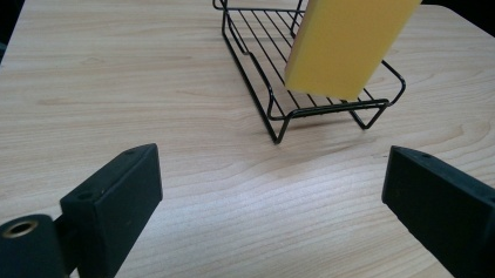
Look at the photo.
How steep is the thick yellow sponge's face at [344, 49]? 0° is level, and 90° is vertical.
88 degrees
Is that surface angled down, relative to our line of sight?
yes
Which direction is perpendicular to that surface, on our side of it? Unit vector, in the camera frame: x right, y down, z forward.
[-0.04, 0.75, -0.66]
